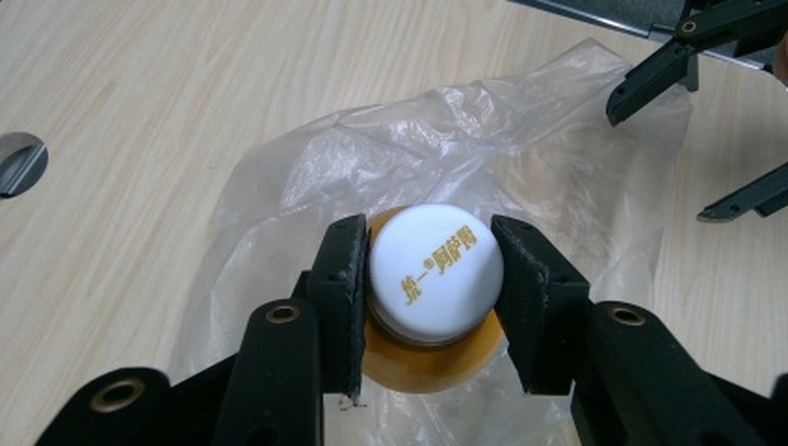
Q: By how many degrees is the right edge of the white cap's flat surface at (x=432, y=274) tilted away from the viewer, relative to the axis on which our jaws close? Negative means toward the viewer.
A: 5
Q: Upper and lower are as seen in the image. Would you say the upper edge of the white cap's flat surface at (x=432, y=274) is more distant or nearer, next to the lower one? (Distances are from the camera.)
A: More distant
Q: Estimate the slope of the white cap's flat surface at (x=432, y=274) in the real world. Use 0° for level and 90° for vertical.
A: 4 degrees
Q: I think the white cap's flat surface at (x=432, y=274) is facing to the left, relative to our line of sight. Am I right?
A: No
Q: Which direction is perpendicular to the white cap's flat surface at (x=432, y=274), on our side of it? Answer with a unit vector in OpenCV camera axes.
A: (0.09, -0.30, -0.95)
